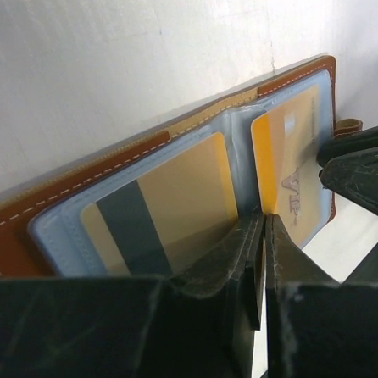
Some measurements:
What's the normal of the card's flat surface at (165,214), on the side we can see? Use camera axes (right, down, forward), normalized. x=0.56, y=0.33, z=-0.76
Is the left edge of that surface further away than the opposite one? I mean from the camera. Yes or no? no
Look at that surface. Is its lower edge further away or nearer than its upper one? further away
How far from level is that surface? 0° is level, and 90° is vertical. 1 degree
